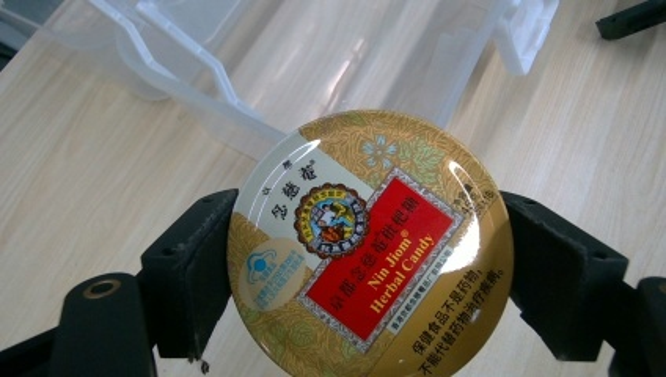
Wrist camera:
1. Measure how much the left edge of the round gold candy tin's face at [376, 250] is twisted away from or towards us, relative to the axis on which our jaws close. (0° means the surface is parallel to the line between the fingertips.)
1° away
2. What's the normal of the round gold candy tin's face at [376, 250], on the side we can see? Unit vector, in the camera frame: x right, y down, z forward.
x=-0.02, y=-0.06, z=-1.00
